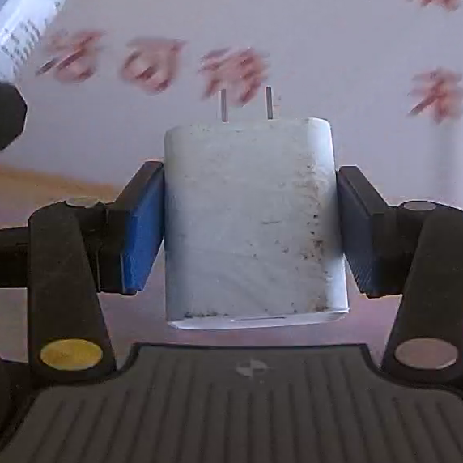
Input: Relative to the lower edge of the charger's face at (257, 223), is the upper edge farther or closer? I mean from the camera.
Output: farther
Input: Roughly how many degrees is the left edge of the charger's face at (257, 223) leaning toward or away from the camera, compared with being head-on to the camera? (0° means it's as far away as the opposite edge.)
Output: 1 degree away
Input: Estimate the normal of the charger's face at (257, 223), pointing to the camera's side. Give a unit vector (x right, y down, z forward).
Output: (-0.05, -0.20, -0.98)
